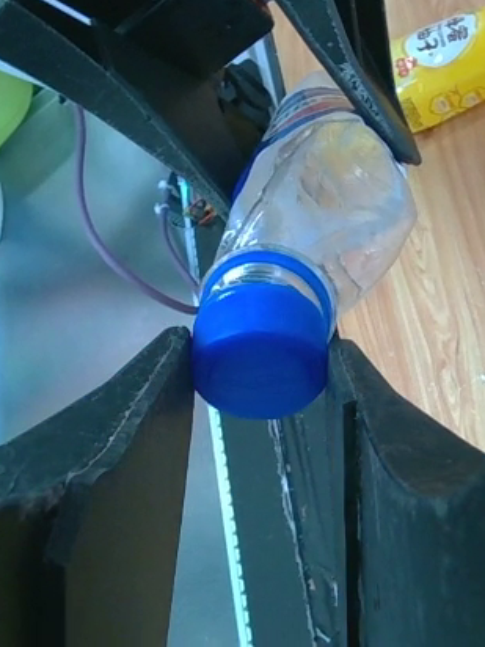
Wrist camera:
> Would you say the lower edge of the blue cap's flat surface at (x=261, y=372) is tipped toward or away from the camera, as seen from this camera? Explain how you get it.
Normal (right, down, forward): [-0.03, 0.61, -0.80]
Result: Away from the camera
